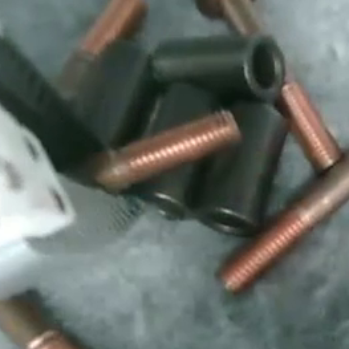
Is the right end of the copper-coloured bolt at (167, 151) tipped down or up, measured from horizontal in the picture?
Up.
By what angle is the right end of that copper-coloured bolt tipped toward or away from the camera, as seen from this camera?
Toward the camera by 5 degrees.
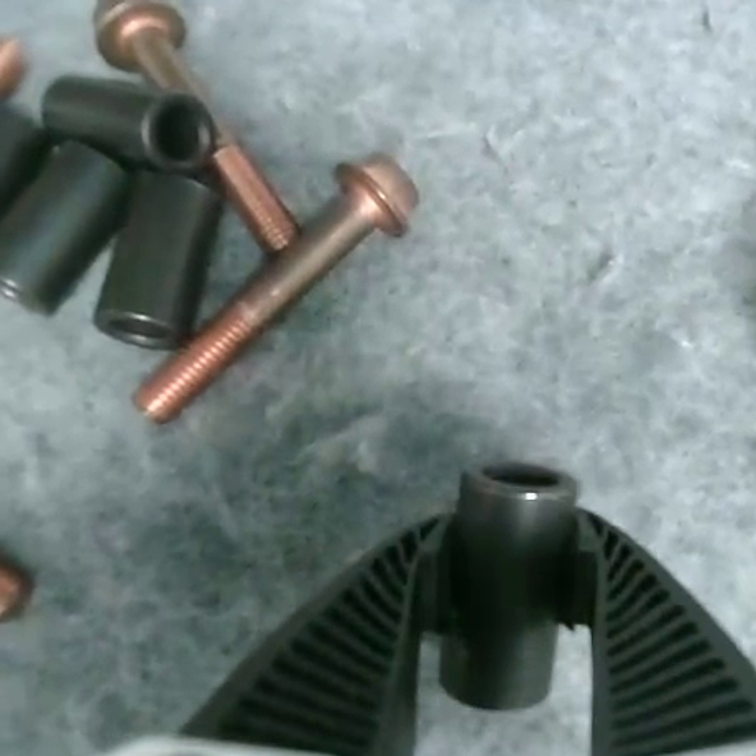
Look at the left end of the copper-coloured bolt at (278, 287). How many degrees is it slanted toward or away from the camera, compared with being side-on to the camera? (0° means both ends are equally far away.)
Toward the camera by 7 degrees.
